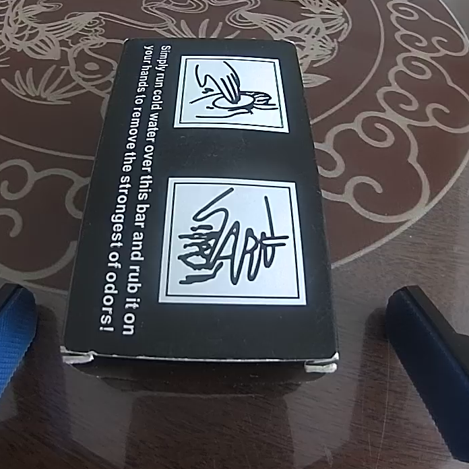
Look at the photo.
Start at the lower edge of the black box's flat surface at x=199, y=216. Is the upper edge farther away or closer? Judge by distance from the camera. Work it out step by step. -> Normal (right, down, forward): x=0.05, y=-0.45, z=-0.89
Result: farther away
